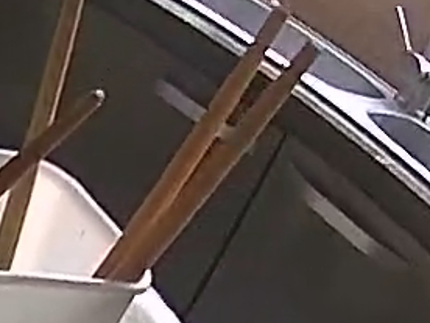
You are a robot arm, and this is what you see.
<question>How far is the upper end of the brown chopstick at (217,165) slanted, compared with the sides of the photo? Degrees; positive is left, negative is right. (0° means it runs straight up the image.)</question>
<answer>-40</answer>
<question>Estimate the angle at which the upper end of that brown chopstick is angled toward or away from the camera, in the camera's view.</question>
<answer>Toward the camera by 7 degrees.</answer>
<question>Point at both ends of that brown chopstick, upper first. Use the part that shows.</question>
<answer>(316,44) and (112,288)</answer>
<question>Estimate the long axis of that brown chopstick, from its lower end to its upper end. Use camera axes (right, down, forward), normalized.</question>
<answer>x=0.65, y=-0.75, z=-0.12</answer>
